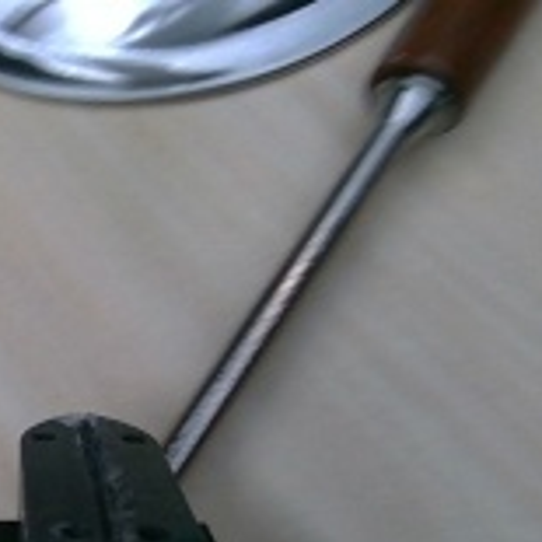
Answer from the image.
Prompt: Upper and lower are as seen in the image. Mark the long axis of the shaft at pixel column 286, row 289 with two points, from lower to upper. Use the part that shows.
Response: column 166, row 467 and column 428, row 76

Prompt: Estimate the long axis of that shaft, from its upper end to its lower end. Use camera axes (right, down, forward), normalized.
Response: x=-0.49, y=0.78, z=-0.39

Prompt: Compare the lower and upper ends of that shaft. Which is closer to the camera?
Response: the lower end

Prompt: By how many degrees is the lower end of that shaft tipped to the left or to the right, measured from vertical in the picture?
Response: to the left by 34 deg

